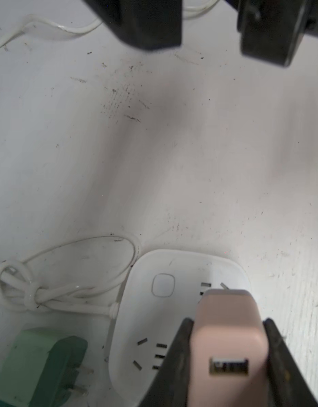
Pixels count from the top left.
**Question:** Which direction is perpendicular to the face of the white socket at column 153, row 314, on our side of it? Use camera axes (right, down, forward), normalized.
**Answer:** [-0.28, -0.28, -0.92]

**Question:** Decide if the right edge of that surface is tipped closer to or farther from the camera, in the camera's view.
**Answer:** Closer to the camera.

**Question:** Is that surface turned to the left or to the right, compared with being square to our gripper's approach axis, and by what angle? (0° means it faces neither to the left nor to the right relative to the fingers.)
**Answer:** 2° to the left.

